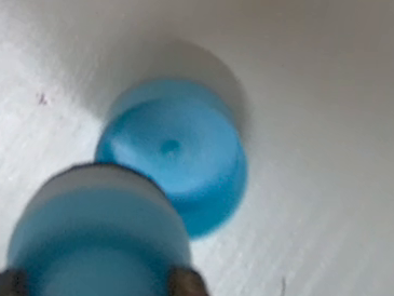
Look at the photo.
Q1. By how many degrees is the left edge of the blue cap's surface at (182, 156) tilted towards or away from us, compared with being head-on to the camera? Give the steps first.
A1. Normal (right, down, forward): [0.05, 0.43, -0.90]
Result: Towards us by 2 deg.

